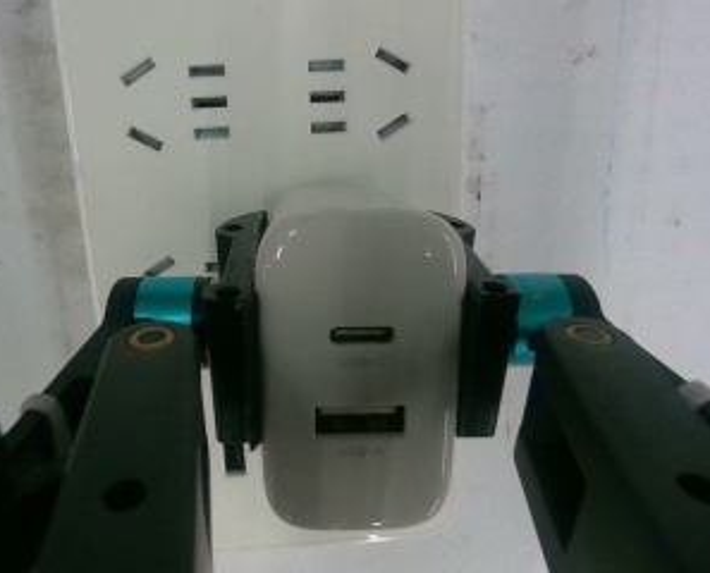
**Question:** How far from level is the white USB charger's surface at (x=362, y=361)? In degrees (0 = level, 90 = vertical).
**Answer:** 4°

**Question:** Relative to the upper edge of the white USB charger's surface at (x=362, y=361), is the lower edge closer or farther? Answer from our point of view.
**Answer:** farther

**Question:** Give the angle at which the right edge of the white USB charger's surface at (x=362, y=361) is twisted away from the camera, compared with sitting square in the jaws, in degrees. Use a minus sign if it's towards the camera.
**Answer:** 0

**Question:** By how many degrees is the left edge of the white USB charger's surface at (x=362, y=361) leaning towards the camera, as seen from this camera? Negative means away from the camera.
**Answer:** 7

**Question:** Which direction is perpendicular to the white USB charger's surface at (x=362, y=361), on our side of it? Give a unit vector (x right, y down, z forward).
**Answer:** x=0.10, y=0.27, z=-0.96

